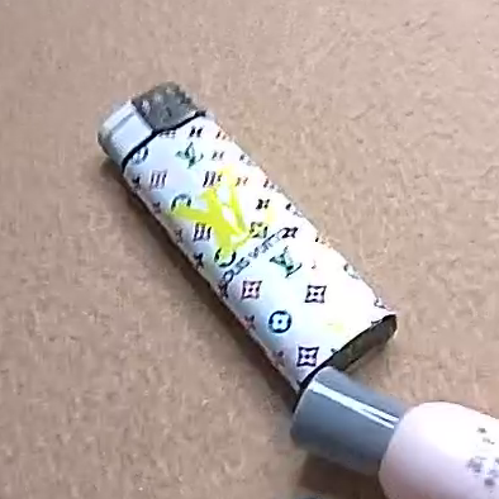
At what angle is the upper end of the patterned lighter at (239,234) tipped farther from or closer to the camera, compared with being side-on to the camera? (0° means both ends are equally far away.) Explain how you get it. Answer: Ends: upper (123,102); lower (355,367)
Axis, lower to upper (right, down, forward): x=-0.55, y=-0.64, z=0.54
Result: farther from the camera by 36°
